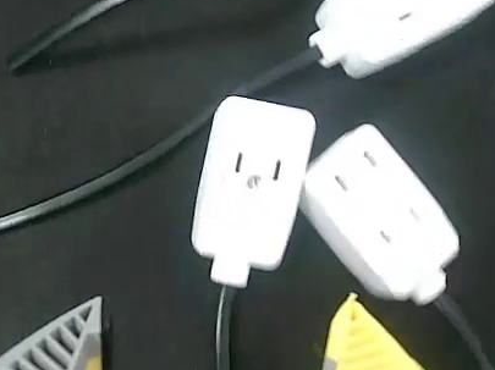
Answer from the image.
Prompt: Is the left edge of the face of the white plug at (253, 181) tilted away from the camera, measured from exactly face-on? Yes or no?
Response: no

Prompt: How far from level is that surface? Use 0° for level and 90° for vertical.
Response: 5 degrees

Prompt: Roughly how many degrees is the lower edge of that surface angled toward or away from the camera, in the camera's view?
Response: 5 degrees toward

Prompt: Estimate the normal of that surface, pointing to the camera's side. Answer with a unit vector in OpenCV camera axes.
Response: [0.16, -0.08, -0.98]

